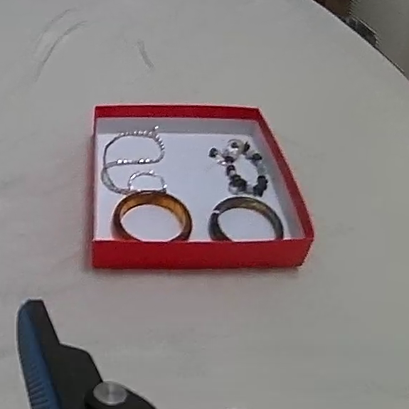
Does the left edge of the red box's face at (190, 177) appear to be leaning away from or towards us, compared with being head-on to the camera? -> towards
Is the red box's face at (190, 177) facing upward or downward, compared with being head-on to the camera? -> up
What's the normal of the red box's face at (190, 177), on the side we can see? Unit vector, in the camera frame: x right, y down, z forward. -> x=0.16, y=-0.71, z=-0.68
